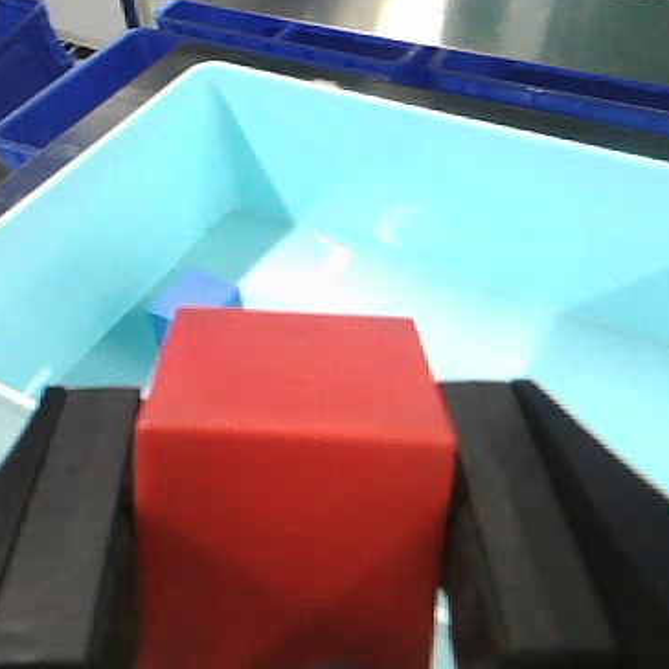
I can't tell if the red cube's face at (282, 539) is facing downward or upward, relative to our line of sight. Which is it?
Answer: Down.
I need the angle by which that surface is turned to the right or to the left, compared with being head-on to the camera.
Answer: Right by 2 deg.
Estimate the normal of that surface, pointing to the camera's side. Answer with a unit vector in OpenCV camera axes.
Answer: (0.08, 0.46, -0.88)
